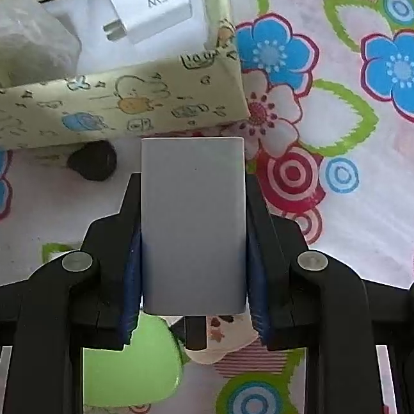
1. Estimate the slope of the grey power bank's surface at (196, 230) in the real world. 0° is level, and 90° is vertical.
13 deg
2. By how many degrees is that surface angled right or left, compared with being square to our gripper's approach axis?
1 deg left
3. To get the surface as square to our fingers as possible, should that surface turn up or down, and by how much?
turn it 29 deg down
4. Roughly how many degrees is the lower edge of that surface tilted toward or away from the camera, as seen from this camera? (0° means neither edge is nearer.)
7 deg away from the camera
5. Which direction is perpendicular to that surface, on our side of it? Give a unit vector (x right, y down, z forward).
x=0.02, y=0.05, z=-1.00
